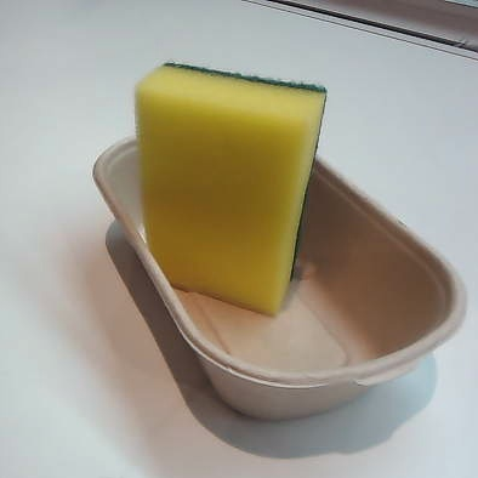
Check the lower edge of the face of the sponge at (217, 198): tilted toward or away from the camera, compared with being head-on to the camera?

away

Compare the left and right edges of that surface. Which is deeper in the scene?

left

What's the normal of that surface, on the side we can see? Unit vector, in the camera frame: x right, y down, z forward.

[-0.33, 0.58, -0.74]

